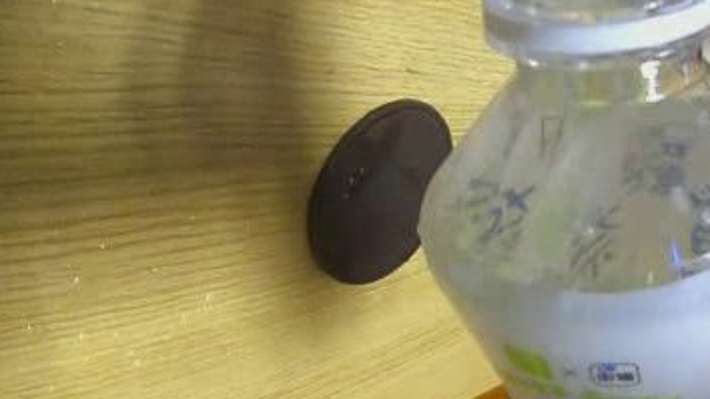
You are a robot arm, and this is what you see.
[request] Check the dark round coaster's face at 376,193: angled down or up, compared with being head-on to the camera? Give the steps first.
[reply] Normal (right, down, forward): x=0.75, y=0.33, z=-0.57
Result: down
